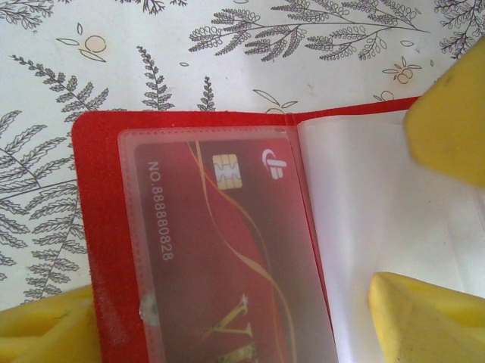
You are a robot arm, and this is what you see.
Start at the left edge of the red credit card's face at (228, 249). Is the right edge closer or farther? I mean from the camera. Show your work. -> Normal (right, down, forward): [0.41, -0.19, -0.89]
Result: farther
